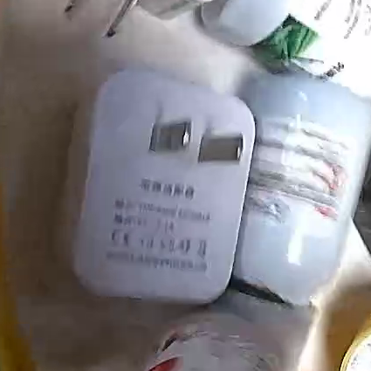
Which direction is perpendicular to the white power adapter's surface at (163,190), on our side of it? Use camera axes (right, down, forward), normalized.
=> (0.43, 0.02, -0.90)
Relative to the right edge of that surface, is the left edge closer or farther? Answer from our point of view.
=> Closer
